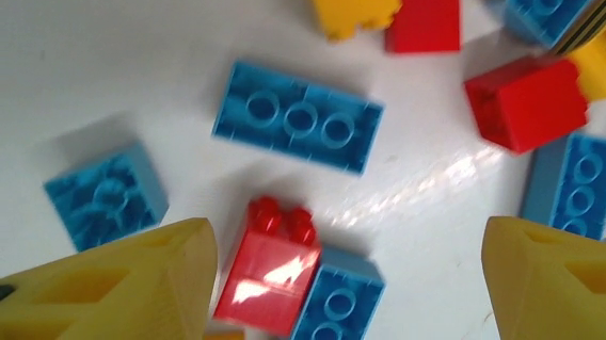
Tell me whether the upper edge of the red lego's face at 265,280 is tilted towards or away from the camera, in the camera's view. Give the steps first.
Normal (right, down, forward): (0.10, 0.28, -0.96)
Result: Towards.
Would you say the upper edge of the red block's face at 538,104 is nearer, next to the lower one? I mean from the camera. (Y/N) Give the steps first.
Normal (right, down, forward): (0.09, 0.28, -0.96)
Result: Y
